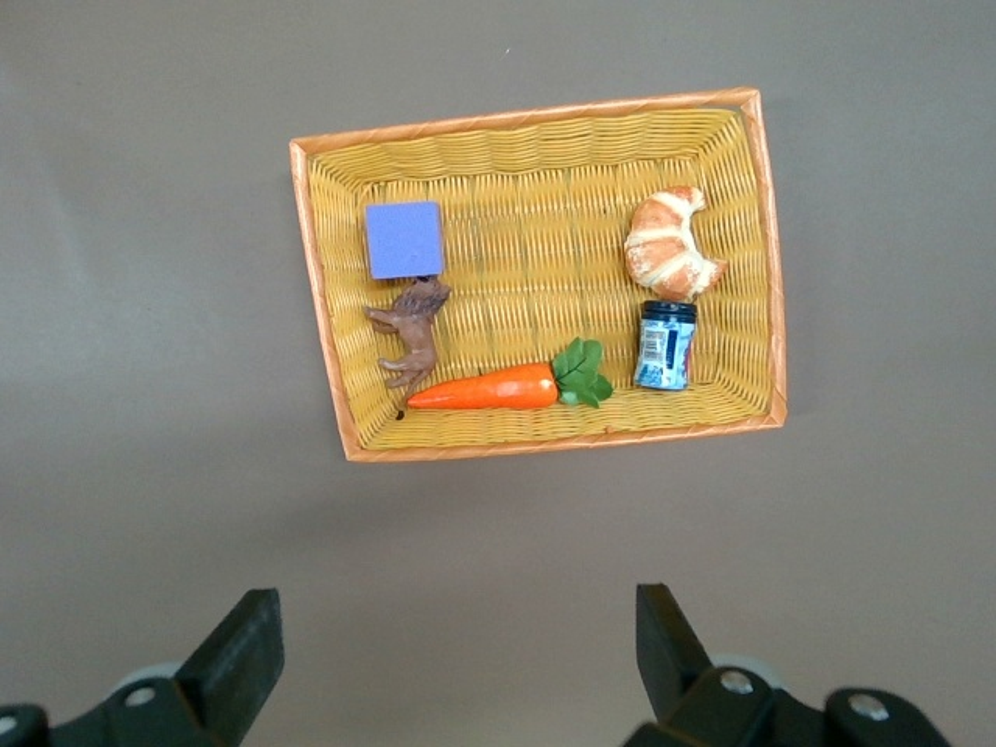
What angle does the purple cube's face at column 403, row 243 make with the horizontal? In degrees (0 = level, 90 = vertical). 2°.
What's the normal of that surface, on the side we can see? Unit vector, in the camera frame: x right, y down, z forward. (-0.03, 0.16, -0.99)
